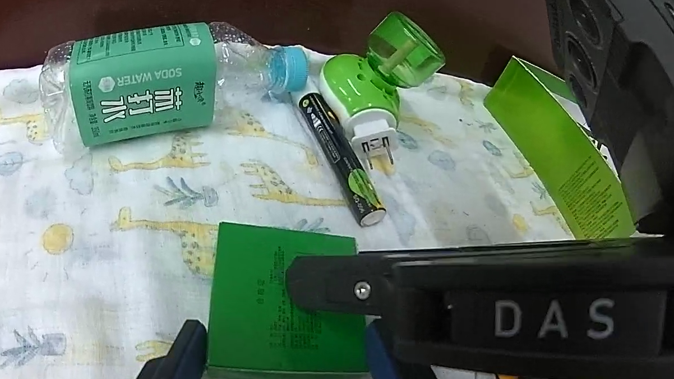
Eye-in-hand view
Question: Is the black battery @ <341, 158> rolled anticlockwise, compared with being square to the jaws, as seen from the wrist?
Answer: Yes

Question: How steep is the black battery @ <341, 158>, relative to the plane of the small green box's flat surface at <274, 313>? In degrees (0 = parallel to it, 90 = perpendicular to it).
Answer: 1°

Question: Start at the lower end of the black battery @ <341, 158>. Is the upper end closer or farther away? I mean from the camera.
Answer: Farther away

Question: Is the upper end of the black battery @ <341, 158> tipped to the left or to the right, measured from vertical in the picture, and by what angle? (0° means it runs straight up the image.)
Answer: To the left by 28°

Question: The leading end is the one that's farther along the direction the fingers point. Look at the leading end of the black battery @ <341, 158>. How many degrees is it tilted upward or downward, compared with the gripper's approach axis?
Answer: Upward by 47°

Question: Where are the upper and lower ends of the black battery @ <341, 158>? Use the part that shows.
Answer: <306, 94> and <375, 224>

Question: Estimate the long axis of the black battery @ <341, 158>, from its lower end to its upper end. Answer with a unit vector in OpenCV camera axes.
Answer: [-0.37, -0.77, 0.52]

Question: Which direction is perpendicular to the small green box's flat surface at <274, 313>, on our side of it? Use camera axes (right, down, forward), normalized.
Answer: [0.29, -0.61, -0.74]

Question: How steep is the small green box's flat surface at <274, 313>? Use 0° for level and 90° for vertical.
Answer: 4°

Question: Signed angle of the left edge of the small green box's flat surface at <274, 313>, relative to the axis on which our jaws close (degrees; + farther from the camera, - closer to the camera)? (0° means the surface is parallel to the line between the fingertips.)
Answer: -10

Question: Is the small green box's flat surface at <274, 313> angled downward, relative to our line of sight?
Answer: No

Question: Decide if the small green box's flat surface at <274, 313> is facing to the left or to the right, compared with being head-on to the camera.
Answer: To the right

